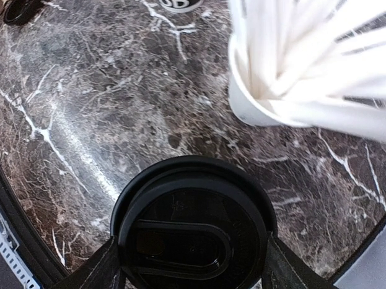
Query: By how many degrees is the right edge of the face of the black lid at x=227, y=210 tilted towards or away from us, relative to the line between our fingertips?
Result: Towards by 1 degree
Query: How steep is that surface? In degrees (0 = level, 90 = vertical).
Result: 1 degree
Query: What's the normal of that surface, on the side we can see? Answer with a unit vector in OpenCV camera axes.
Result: [-0.03, -0.06, -1.00]
